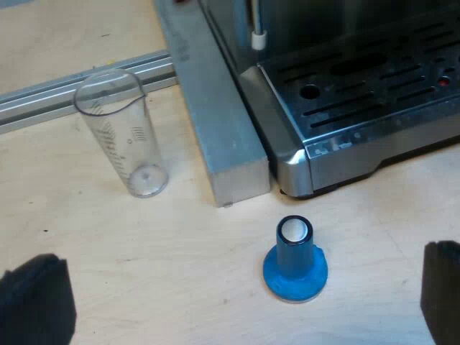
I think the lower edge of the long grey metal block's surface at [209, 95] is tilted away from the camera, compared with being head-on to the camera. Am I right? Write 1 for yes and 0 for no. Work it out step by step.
Normal (right, down, forward): (-0.12, -0.62, -0.78)
Result: 0
